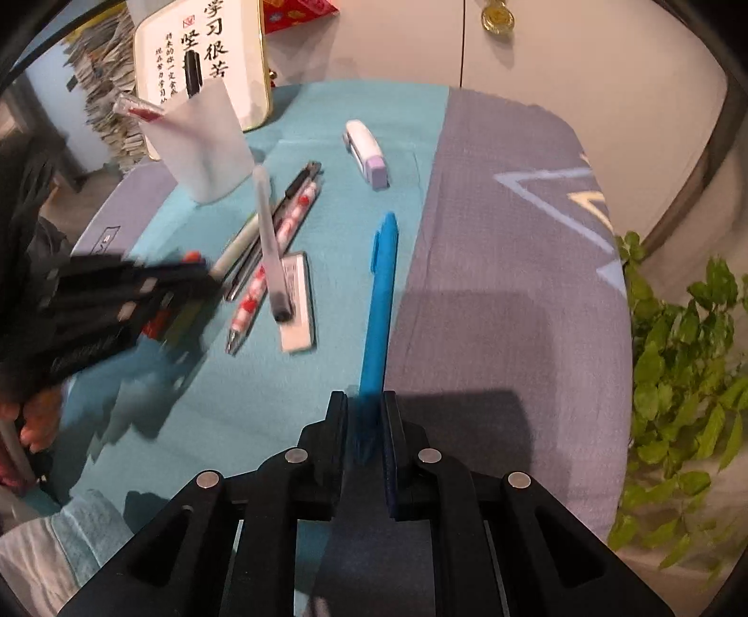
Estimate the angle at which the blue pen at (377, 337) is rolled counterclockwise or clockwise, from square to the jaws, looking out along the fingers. CW by 9 degrees
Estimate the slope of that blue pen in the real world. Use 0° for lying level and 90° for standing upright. 0 degrees
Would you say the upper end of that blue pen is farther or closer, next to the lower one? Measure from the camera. Farther
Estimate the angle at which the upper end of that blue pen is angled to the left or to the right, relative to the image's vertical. Right by 7 degrees
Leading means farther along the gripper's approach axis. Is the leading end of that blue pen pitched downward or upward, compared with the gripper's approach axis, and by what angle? Up by 52 degrees
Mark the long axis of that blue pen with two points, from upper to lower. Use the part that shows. (391, 212) and (361, 462)
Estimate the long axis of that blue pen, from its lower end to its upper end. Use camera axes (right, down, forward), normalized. [0.11, -0.89, 0.44]
